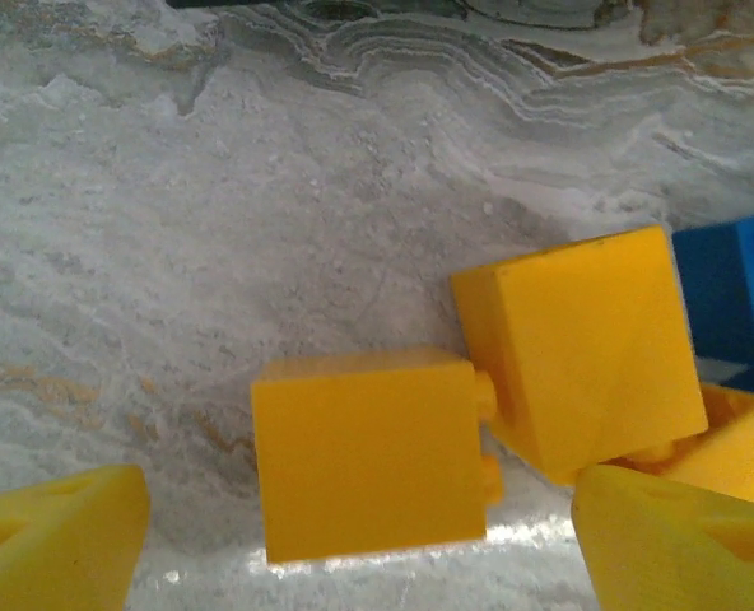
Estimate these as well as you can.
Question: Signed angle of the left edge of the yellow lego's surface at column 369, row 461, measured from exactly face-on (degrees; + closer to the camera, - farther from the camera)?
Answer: 5

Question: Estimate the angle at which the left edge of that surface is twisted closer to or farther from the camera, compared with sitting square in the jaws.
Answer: 4° closer

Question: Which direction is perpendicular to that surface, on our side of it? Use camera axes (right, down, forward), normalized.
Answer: [0.10, -0.01, -0.99]

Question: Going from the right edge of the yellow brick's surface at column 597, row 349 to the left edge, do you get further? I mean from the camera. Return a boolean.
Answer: false

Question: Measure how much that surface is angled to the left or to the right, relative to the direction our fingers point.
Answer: 4° right

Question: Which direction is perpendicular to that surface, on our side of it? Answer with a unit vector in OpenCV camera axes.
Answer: [0.10, 0.01, -1.00]

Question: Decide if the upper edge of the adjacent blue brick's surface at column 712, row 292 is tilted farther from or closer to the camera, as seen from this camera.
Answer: closer

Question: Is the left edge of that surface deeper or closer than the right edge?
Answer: deeper

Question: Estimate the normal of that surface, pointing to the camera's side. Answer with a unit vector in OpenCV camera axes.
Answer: [-0.97, 0.22, -0.12]

